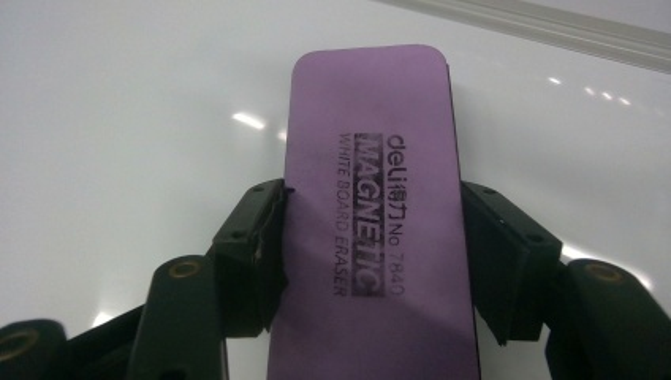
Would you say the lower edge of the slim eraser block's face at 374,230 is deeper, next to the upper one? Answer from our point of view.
No
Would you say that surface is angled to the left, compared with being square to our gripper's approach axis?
Yes
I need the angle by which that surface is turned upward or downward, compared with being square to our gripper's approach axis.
Up by 34°
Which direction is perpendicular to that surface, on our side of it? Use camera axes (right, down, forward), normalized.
x=-0.11, y=-0.29, z=-0.95
